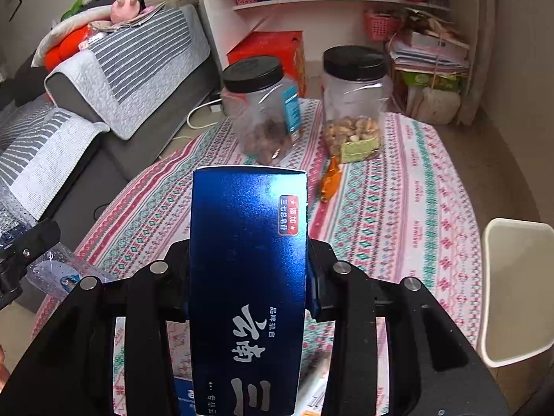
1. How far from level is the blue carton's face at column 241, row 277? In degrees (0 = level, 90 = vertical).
32 deg
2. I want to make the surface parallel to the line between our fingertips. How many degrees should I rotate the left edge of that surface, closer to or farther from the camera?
Turn it farther from the camera by 3 deg
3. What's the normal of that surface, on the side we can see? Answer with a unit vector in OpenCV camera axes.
x=0.15, y=-0.11, z=-0.98
